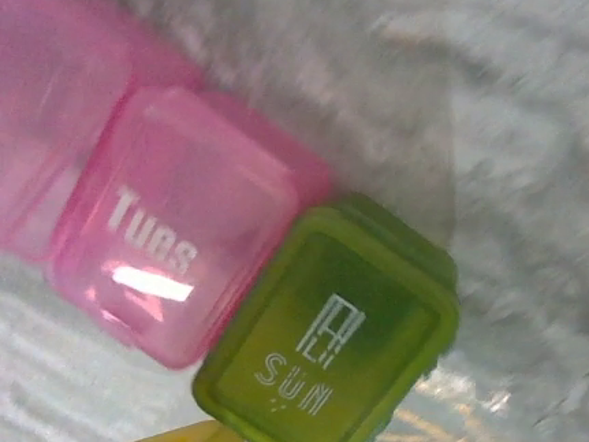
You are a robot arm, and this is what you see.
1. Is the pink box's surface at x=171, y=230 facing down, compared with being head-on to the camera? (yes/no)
Yes.
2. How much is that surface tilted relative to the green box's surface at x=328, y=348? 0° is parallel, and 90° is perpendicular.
1°.
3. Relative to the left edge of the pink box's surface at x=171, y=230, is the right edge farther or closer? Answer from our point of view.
Closer.
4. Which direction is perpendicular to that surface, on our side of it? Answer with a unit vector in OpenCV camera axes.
(-0.28, 0.26, -0.93)
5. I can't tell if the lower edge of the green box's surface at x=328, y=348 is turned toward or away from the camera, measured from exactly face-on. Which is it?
Away from the camera.
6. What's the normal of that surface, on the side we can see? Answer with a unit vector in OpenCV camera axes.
(-0.30, 0.25, -0.92)
